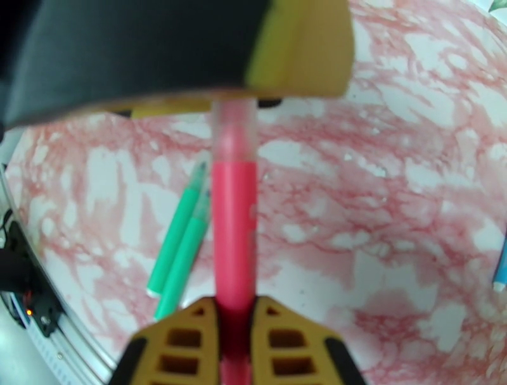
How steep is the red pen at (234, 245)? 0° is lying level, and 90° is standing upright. 17 degrees.
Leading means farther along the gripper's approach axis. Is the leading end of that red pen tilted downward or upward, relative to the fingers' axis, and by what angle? 62 degrees up.
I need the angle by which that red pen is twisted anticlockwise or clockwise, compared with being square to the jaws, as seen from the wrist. 0 degrees.
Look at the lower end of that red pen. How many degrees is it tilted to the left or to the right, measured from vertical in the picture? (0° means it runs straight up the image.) 0 degrees.
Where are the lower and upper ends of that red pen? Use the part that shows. (235, 384) and (233, 99)
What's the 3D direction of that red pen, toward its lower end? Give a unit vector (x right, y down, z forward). (0.00, 1.00, 0.02)
